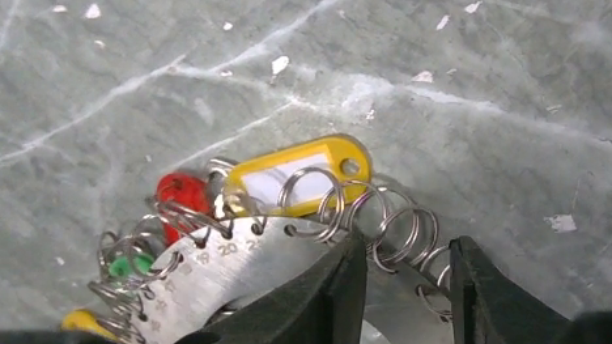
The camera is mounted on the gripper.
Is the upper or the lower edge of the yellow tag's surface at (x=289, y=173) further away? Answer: lower
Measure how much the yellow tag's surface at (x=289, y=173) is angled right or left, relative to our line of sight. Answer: left by 28 degrees
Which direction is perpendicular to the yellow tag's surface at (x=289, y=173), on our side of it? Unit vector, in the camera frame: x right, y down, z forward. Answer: x=-0.43, y=0.27, z=-0.86
